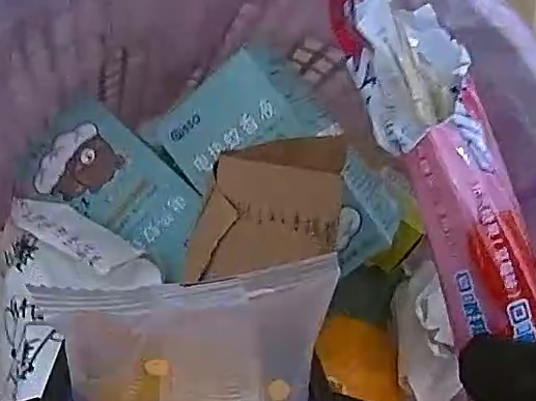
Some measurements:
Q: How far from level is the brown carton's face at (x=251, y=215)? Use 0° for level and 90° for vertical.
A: 18°
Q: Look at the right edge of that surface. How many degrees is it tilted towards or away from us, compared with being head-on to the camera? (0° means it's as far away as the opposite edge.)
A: 0°
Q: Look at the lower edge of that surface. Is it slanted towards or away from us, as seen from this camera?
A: towards
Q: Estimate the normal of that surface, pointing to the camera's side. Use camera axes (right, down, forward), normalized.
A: x=0.02, y=-0.20, z=-0.98
